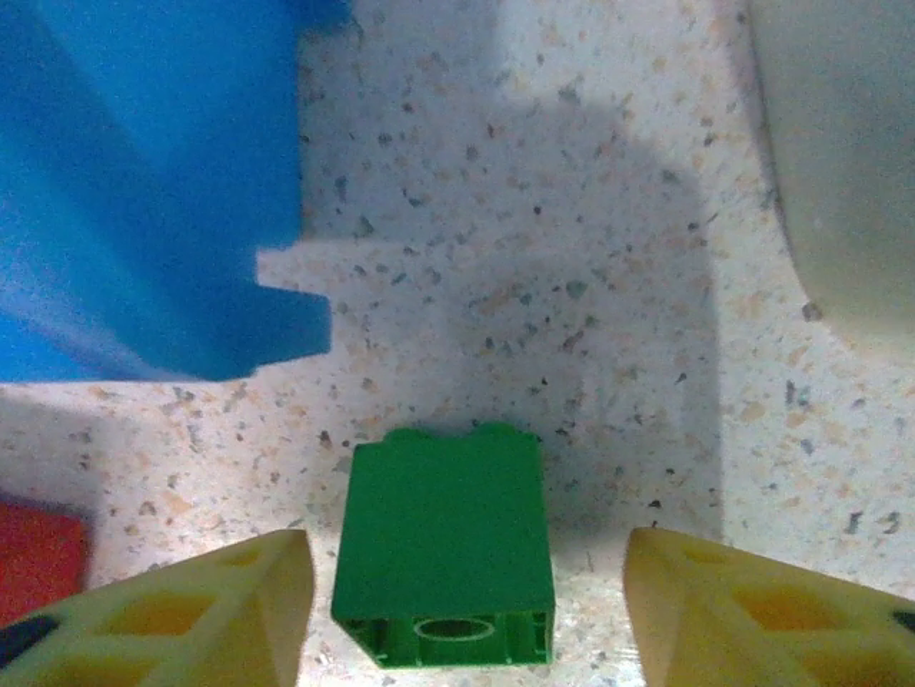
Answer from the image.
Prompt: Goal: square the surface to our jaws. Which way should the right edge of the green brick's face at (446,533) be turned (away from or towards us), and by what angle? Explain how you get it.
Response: Normal (right, down, forward): [-0.11, -0.71, -0.70]
Line between the fingertips: [1.00, -0.01, -0.01]
Result: turn it 5° away from us

